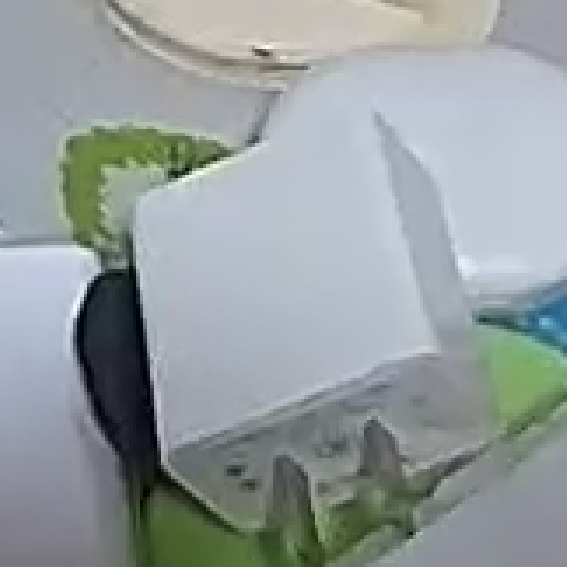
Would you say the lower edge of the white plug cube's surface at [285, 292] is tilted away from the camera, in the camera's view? No.
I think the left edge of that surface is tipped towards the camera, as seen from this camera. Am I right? No.
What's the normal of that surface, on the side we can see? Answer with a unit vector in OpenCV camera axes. (-0.42, -0.51, -0.75)
